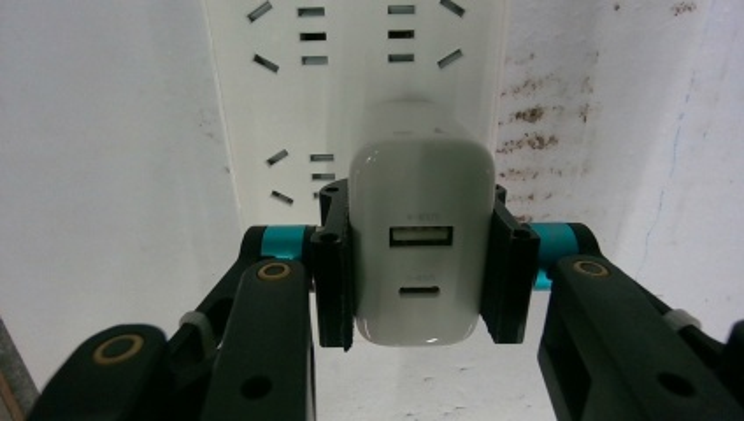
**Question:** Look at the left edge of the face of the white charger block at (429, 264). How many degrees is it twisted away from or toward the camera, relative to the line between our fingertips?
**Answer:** 1 degree toward

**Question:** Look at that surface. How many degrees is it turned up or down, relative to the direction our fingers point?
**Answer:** 1 degree down

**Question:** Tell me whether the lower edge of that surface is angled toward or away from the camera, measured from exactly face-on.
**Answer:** Away

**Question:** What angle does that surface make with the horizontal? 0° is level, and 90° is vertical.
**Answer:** 4 degrees

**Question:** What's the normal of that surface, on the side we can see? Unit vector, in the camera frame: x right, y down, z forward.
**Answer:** x=0.03, y=0.33, z=-0.95

